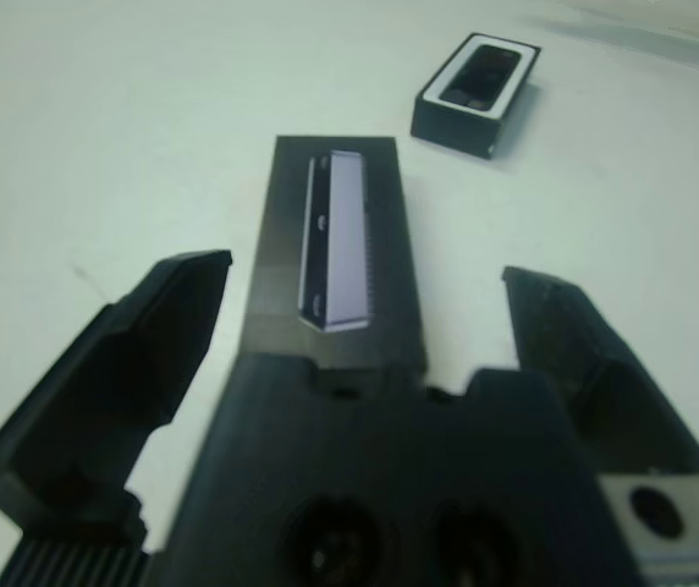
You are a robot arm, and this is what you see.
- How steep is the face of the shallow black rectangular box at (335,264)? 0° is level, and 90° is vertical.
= 1 degree.
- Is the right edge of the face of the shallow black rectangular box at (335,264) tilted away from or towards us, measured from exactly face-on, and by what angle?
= Towards us by 2 degrees.
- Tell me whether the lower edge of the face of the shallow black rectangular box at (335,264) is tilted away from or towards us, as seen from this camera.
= Towards us.
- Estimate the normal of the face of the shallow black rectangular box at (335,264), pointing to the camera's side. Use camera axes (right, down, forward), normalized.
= [0.00, -0.59, -0.81]
